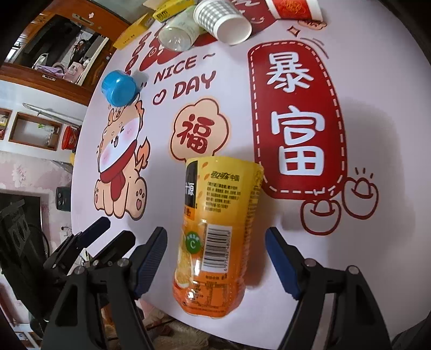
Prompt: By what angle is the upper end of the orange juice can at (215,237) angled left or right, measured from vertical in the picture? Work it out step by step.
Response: Ends: upper (224,156); lower (206,316)
Result: Right by 6°

